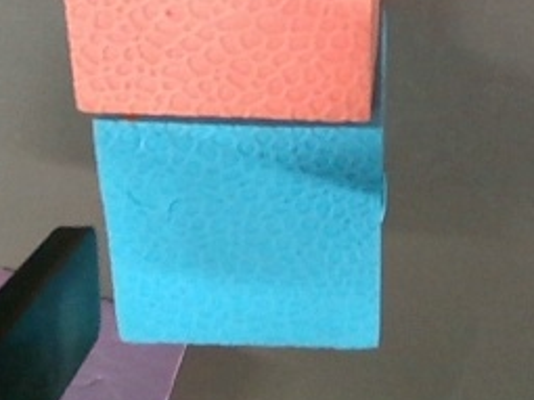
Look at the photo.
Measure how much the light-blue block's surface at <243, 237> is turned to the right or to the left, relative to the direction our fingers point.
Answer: Left by 1°
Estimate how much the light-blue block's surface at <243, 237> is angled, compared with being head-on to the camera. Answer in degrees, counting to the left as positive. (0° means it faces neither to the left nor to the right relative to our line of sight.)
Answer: 12
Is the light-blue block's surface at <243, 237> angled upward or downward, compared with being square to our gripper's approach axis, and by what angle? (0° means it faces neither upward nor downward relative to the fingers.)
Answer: Down by 15°
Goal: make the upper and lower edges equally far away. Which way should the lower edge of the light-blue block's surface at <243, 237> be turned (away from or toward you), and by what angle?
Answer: Turn it toward me by 39°
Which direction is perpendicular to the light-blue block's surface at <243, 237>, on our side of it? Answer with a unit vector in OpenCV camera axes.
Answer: [-0.14, 0.59, -0.79]
